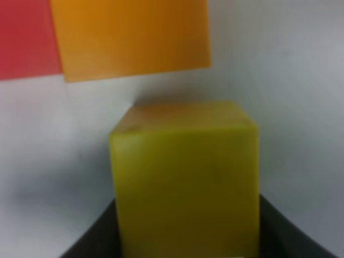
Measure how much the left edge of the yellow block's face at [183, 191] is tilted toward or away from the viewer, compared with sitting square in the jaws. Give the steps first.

Normal (right, down, forward): x=-0.01, y=0.21, z=-0.98
Line between the fingertips: x=1.00, y=0.01, z=0.03
Result: Away by 2°

